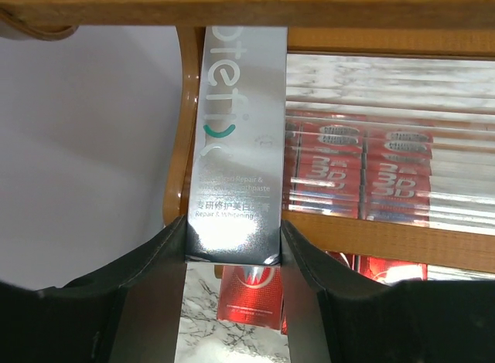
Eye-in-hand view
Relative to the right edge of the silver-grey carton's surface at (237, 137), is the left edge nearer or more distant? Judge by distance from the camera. more distant
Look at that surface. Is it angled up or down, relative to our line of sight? up
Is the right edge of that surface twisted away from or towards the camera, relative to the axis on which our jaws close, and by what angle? 7° towards
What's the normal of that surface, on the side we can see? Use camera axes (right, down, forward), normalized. [-0.13, -0.23, -0.97]
